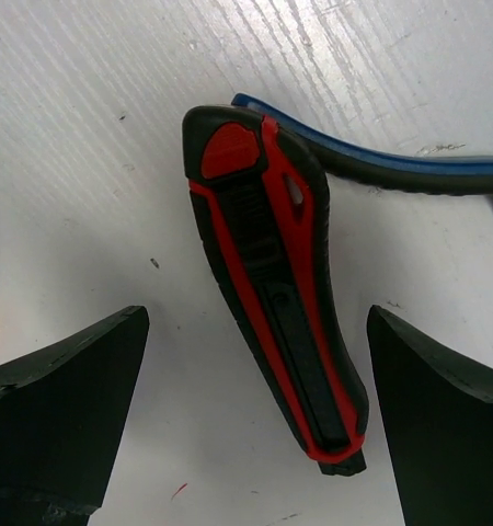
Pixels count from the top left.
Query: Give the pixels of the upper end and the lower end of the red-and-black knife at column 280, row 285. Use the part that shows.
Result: column 221, row 99 and column 342, row 478
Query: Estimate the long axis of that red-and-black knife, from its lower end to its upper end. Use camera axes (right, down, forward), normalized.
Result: (-0.30, -0.84, -0.46)
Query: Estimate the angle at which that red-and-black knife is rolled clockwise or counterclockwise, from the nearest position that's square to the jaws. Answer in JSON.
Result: {"direction": "counterclockwise", "degrees": 17}
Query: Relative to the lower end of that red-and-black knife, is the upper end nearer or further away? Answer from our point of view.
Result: Nearer
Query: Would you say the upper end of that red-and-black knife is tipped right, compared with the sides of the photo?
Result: No
